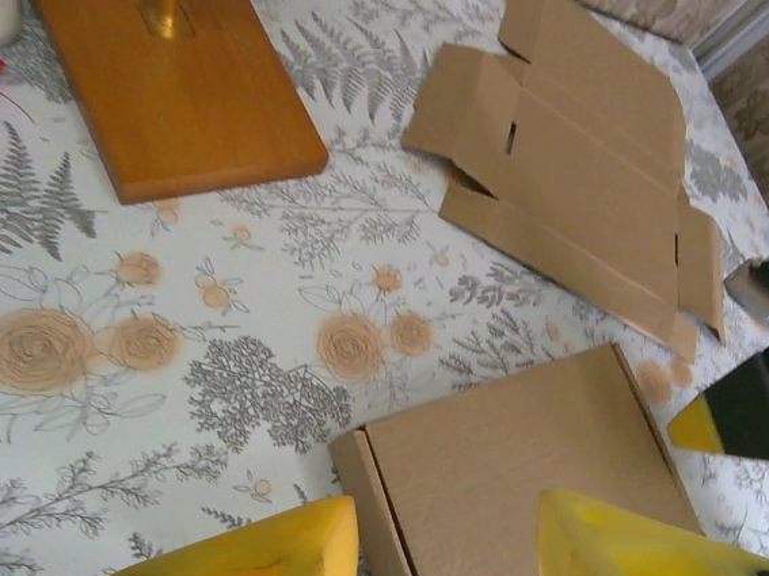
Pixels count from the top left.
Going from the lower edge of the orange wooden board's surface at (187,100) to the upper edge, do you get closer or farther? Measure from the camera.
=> farther
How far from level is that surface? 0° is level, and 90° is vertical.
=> 0°
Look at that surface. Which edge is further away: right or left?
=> right
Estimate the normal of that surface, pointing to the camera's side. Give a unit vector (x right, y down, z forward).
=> x=0.41, y=-0.42, z=-0.81
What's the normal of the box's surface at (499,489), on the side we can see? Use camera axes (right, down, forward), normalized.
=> x=0.41, y=-0.40, z=-0.82
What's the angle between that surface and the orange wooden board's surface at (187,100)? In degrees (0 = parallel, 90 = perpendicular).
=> 1°
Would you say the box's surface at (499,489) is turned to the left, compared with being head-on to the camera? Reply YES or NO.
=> NO
